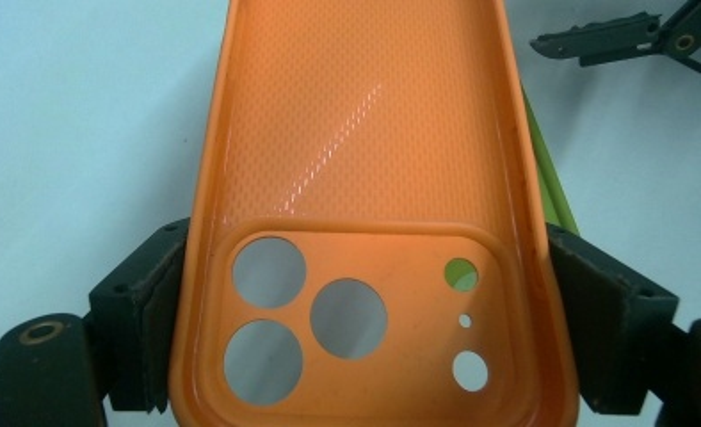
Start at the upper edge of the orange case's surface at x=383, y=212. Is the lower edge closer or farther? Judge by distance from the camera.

Closer.

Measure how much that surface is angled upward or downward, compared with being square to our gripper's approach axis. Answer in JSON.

{"direction": "up", "degrees": 39}

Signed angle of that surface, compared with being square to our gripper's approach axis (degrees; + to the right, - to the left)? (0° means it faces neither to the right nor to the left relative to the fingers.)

0

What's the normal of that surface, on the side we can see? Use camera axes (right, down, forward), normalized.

(0.06, -0.37, -0.93)

